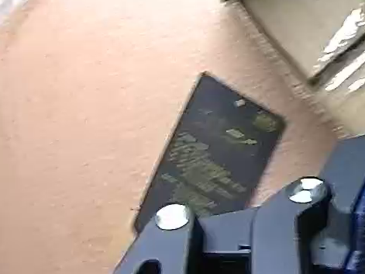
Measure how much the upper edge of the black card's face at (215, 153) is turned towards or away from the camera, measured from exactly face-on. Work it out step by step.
Normal (right, down, forward): x=-0.28, y=-0.22, z=-0.94
Result: away from the camera by 11 degrees

